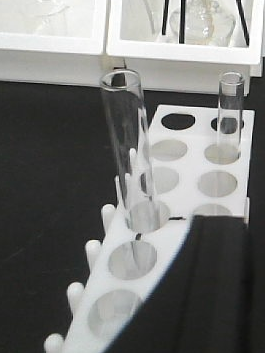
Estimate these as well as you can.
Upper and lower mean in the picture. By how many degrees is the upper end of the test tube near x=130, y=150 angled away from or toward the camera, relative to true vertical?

2 degrees away

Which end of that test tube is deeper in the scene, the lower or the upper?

Lower

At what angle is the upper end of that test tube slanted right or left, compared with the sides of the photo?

9 degrees left

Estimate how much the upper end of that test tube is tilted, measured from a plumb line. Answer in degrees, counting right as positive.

-1

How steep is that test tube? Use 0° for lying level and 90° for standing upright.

88 degrees

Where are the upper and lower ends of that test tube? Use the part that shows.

x=118, y=69 and x=143, y=233

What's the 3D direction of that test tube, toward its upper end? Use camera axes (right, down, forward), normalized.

[-0.13, -0.77, -0.63]

